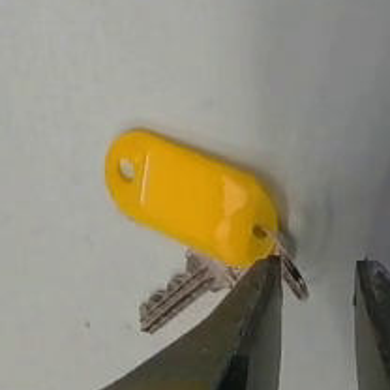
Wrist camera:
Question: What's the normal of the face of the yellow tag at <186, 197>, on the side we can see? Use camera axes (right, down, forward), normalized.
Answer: (-0.63, 0.19, -0.76)

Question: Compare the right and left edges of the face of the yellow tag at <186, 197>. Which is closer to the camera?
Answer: Right

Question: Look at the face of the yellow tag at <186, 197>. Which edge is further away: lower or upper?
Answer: Lower

